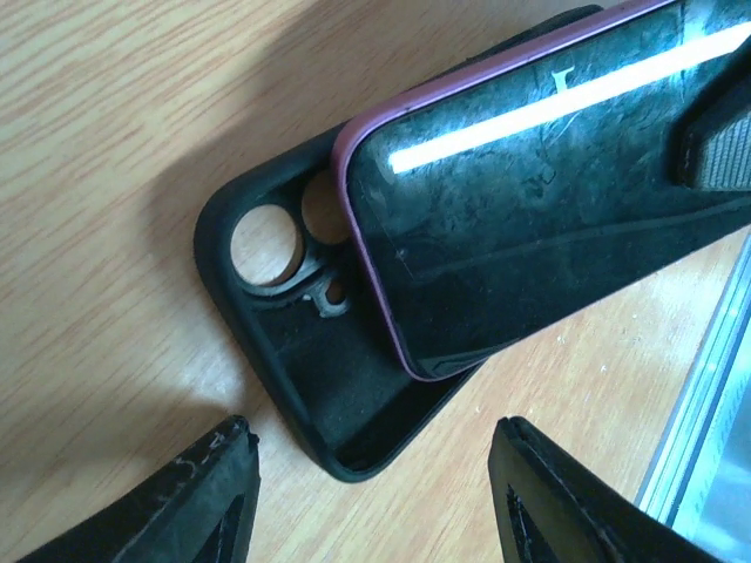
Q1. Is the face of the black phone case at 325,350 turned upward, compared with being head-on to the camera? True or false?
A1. False.

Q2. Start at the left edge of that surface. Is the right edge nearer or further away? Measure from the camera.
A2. Further away.

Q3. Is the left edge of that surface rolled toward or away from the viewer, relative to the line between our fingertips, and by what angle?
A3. 40° toward the viewer.

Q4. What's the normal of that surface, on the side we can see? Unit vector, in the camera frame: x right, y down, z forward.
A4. [0.64, 0.14, -0.76]

